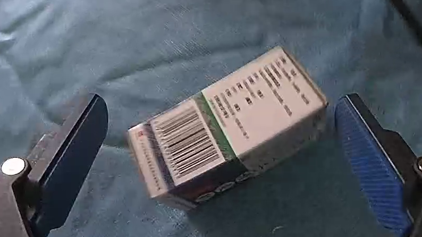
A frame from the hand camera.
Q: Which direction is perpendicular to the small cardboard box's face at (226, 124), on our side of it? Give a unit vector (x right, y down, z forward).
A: [-0.28, -0.38, -0.88]
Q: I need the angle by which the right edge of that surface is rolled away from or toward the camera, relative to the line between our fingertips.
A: 15° toward the camera
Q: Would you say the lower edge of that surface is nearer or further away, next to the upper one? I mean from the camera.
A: nearer
